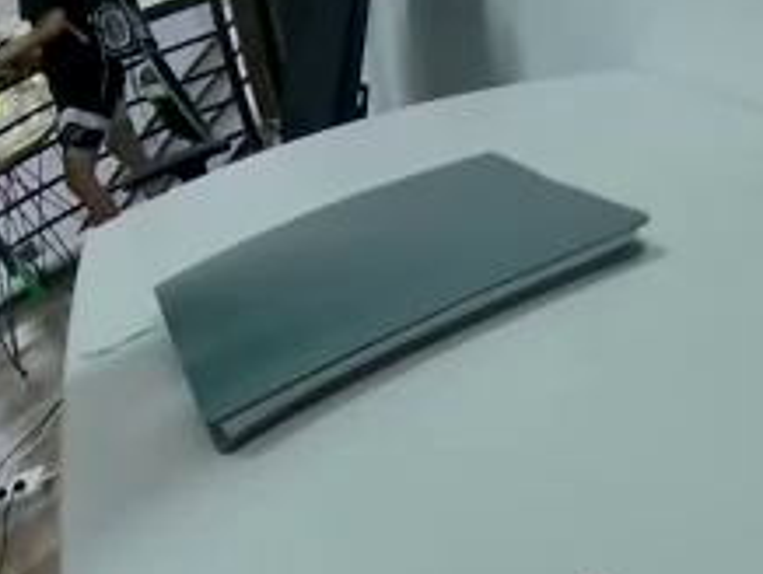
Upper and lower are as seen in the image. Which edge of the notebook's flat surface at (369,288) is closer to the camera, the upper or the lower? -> Lower.
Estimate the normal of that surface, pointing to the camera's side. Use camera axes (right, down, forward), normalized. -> (-0.23, -0.85, -0.48)
